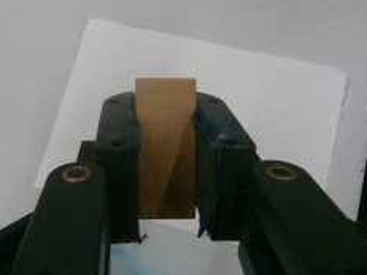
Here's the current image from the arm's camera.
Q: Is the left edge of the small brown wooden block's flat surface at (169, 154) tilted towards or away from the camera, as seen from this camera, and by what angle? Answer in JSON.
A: {"direction": "towards", "degrees": 6}
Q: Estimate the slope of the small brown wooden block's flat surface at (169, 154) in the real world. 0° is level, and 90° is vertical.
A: 26°.
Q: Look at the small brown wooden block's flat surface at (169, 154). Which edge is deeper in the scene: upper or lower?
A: Lower.
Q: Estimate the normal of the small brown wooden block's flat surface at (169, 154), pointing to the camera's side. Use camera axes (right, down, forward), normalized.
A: x=0.13, y=0.17, z=-0.98
